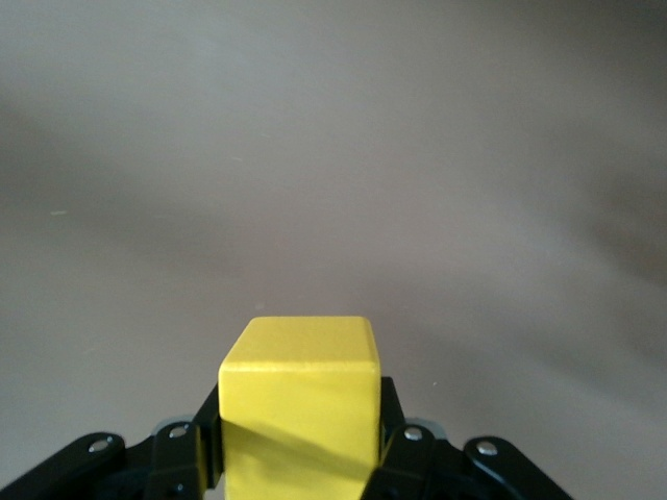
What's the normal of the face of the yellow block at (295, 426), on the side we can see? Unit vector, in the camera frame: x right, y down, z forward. x=-0.06, y=0.08, z=-0.99
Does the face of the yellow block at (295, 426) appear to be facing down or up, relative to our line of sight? Down.
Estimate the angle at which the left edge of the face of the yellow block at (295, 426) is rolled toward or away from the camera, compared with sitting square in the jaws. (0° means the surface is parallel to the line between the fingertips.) 4° away from the camera.
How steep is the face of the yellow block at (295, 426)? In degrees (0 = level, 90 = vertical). 6°.
